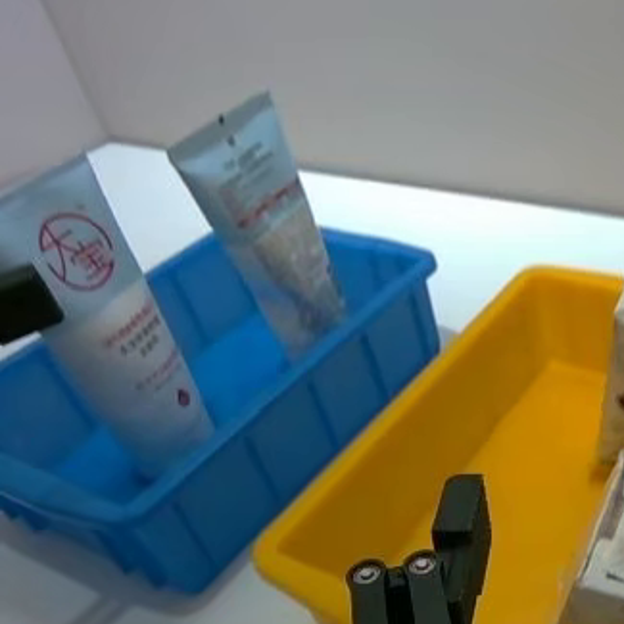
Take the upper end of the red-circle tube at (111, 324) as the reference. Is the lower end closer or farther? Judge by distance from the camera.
farther

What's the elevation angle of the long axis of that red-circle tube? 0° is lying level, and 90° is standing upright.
84°

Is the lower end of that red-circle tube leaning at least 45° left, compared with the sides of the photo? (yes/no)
no

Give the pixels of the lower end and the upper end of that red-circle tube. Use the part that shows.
(181, 465) and (31, 166)

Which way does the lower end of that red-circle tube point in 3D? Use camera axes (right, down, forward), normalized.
[0.21, 0.82, 0.52]

